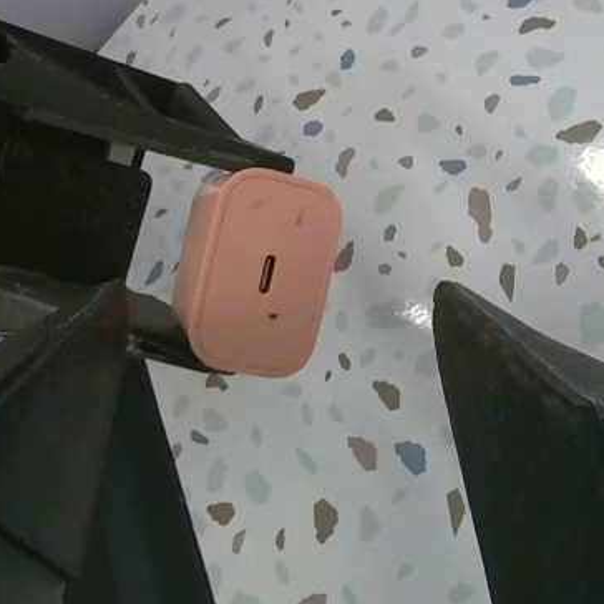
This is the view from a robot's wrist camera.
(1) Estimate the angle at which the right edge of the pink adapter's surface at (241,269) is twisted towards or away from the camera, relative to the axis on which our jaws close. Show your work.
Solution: Normal (right, down, forward): (0.27, 0.12, -0.96)
Line between the fingertips: (1.00, 0.00, 0.02)
Result: 14 degrees away.
